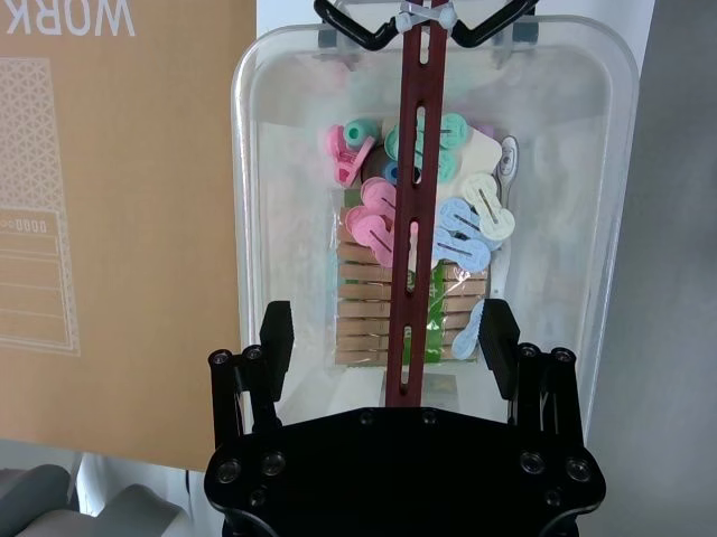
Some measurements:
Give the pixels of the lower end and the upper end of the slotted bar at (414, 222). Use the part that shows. (401, 407) and (427, 21)
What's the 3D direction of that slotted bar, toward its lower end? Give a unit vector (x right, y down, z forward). (-0.03, 0.96, 0.28)
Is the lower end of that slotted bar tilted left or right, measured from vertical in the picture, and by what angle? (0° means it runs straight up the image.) 4 degrees left.
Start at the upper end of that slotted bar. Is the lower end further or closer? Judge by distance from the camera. Further.
